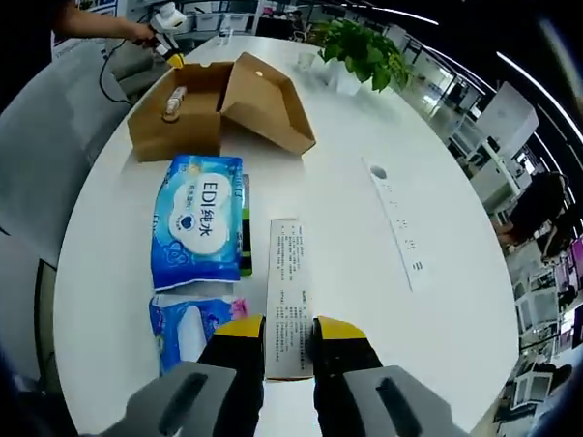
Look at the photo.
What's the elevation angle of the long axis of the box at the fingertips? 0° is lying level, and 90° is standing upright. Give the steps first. Ends: upper x=289, y=219; lower x=287, y=380
Axis, lower to upper (right, down, forward): [0.00, -0.75, 0.66]
Up: [0.24, -0.52, -0.82]
Result: 9 degrees
